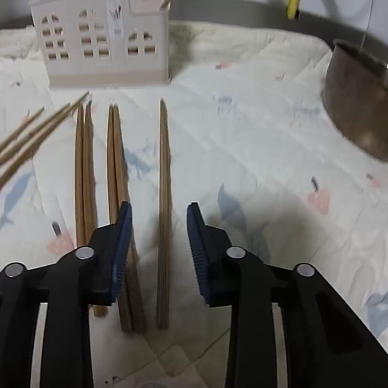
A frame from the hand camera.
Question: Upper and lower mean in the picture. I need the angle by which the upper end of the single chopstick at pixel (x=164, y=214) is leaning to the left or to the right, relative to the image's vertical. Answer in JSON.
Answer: {"direction": "none", "degrees": 0}

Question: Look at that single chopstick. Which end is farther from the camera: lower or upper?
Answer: The upper end.

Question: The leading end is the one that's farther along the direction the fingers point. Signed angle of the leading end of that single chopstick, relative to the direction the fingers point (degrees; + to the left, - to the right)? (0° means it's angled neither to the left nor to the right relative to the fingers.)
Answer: -1

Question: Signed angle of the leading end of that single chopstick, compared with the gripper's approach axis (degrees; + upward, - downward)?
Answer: 28

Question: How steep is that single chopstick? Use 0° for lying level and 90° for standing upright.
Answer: 0 degrees.

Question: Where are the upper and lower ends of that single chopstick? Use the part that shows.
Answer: (x=164, y=98) and (x=163, y=329)

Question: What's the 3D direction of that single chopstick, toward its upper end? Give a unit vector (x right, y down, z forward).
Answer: [-0.08, -0.80, 0.59]

